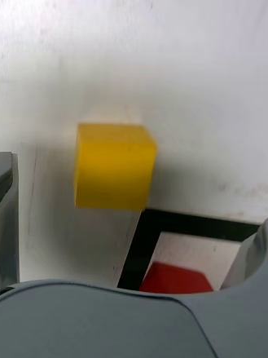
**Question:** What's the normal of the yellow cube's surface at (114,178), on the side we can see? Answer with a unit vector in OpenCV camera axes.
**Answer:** x=0.18, y=0.36, z=-0.91

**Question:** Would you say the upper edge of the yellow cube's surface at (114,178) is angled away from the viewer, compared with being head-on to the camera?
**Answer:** no

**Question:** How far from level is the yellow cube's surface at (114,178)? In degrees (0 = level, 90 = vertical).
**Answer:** 3 degrees

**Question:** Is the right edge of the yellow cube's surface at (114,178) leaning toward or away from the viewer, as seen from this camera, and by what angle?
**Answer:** 8 degrees away

